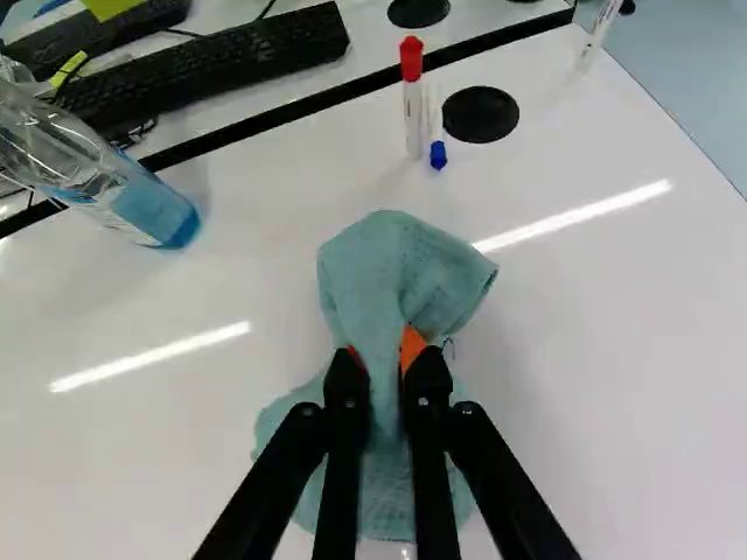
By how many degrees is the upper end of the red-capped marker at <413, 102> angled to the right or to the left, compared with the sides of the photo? 2 degrees to the left
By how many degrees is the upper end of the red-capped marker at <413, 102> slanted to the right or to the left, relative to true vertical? 1 degree to the left
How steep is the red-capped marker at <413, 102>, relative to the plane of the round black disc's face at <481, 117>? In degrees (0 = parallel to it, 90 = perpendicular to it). 89 degrees
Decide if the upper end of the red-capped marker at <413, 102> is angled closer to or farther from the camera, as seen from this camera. closer to the camera
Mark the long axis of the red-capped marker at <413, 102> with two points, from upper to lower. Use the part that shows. <410, 35> and <415, 158>
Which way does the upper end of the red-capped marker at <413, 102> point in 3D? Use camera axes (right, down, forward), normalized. x=-0.17, y=-0.34, z=-0.93
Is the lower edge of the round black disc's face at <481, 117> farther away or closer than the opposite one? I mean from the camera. closer
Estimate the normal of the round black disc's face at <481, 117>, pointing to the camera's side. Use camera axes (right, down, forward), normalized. x=-0.15, y=-0.34, z=-0.93
